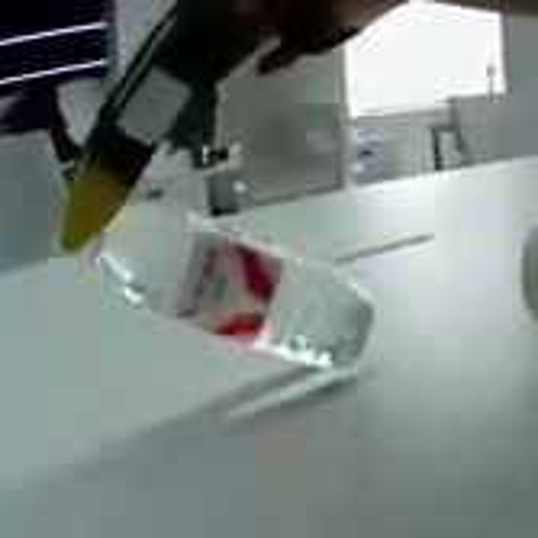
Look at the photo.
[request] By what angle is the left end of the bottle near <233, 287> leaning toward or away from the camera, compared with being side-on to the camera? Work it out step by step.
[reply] Ends: left <101, 236>; right <369, 334>
Axis, right to left (right, down, forward): x=-0.88, y=-0.32, z=-0.35
Result: toward the camera by 19 degrees
